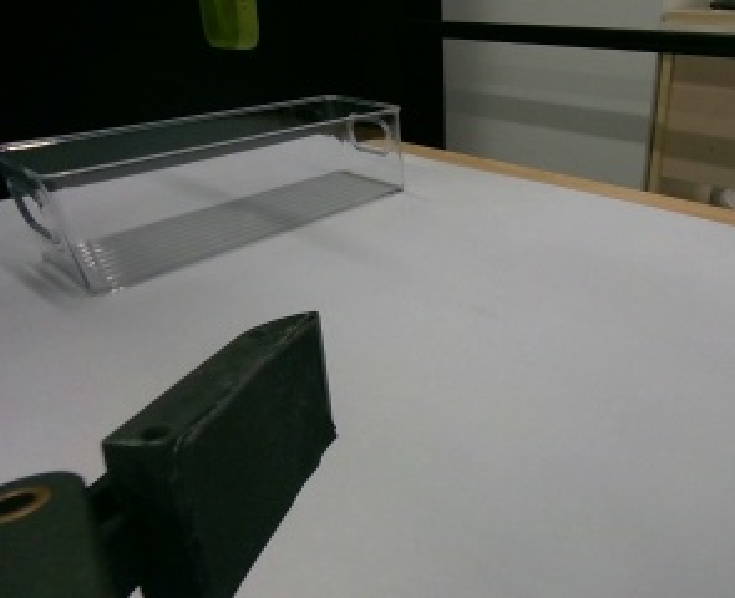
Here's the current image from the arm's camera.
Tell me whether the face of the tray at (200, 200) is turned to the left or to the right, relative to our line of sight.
Right
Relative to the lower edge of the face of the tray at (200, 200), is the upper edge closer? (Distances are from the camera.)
Yes
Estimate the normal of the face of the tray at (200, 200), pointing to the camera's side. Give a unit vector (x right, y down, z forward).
[0.65, 0.37, -0.66]
